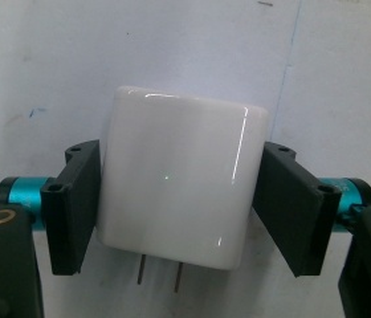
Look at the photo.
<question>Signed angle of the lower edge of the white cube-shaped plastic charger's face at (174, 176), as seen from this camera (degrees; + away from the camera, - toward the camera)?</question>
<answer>6</answer>
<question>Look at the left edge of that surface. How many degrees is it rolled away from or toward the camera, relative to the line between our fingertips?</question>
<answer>6° away</answer>
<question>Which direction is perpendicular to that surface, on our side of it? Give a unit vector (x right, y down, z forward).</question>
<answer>[0.02, 0.05, -1.00]</answer>
